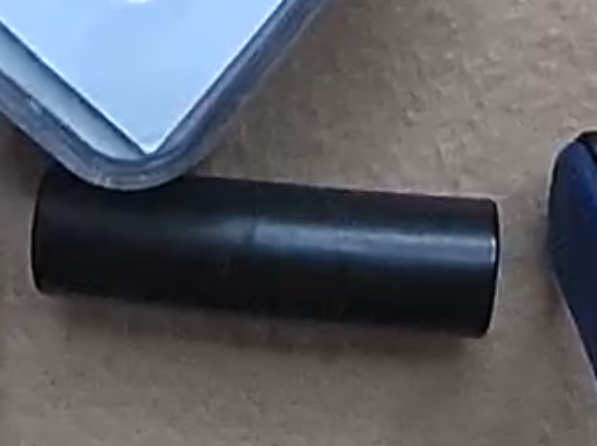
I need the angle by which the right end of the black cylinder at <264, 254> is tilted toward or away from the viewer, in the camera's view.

6° toward

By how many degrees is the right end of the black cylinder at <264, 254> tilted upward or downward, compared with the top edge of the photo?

3° down

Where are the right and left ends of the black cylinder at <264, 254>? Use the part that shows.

<497, 261> and <32, 234>

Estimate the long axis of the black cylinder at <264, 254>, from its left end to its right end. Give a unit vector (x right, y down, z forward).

x=1.00, y=0.05, z=-0.07

